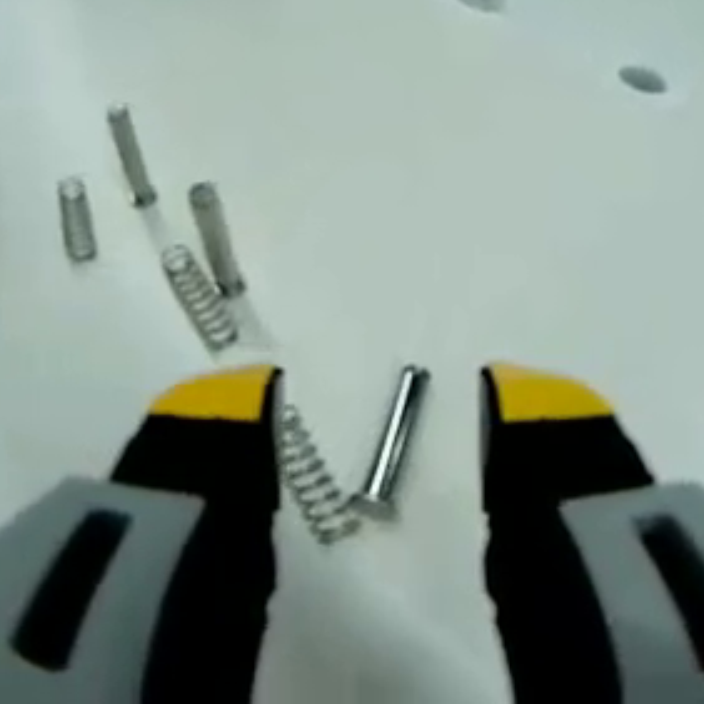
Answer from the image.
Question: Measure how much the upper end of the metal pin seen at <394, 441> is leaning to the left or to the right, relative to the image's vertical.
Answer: 17° right.

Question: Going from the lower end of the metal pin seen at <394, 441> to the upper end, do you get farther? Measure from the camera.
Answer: Yes.

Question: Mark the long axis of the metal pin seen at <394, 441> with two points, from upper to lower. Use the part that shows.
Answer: <417, 366> and <370, 515>

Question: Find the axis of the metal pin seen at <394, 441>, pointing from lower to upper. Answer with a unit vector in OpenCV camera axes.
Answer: [0.30, -0.77, 0.57]

